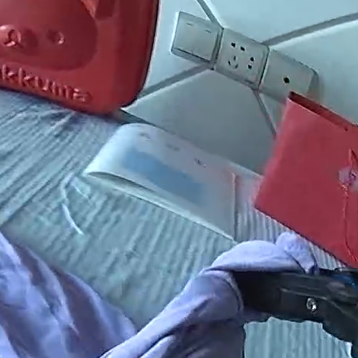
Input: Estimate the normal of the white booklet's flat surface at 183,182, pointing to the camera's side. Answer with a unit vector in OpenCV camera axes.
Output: x=0.44, y=-0.80, z=-0.40
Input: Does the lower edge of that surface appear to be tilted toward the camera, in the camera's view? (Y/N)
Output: Y
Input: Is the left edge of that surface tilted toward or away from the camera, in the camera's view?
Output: Toward.
